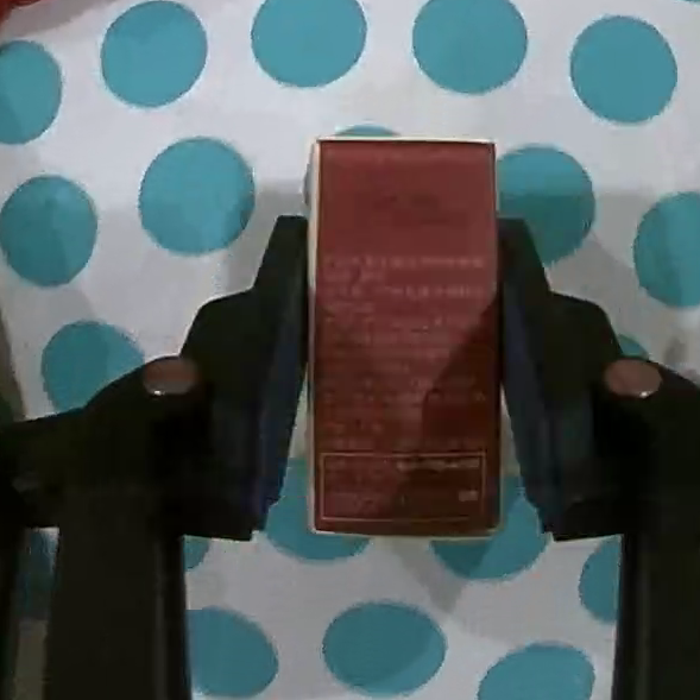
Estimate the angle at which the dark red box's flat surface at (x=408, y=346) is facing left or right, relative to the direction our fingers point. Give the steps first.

Normal (right, down, forward): x=-0.07, y=0.04, z=-1.00
Fingers: x=0.05, y=-0.64, z=0.77
Result: 1° left

